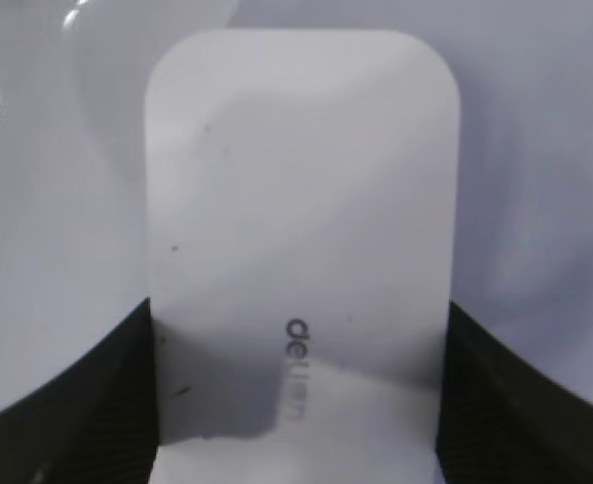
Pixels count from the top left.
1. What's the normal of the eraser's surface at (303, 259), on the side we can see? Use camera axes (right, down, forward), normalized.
(-0.02, 0.15, -0.99)
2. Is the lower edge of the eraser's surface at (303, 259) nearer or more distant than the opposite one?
More distant
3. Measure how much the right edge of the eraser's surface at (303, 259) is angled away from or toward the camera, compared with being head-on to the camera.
Toward by 1 degree
